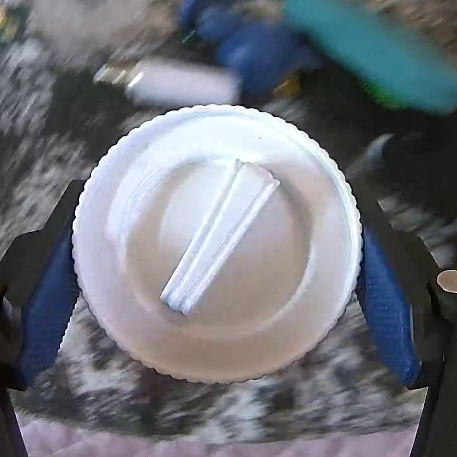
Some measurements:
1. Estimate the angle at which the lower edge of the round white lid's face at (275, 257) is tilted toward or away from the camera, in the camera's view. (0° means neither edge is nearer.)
7 deg away
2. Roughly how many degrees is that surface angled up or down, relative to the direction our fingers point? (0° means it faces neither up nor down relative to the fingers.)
35 deg up
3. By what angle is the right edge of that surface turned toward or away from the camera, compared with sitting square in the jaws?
1 deg away
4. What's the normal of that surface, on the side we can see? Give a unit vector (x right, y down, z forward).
(0.06, 0.06, -1.00)
